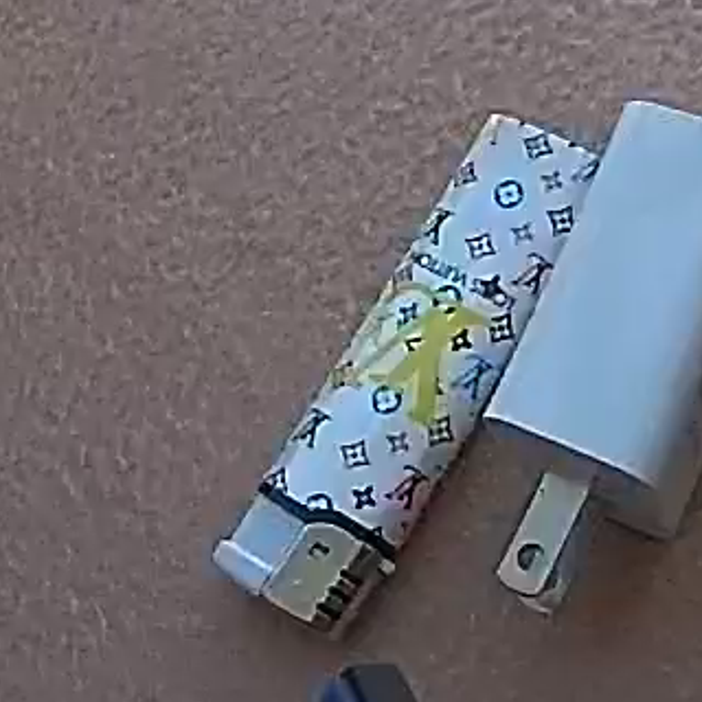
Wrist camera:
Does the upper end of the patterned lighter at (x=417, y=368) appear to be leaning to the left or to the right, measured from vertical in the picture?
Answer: right
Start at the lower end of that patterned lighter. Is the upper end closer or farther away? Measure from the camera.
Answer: farther away
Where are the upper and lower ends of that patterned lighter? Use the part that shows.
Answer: (x=545, y=122) and (x=279, y=610)
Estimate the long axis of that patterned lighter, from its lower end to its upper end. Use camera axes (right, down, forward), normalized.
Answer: x=0.48, y=-0.86, z=0.14
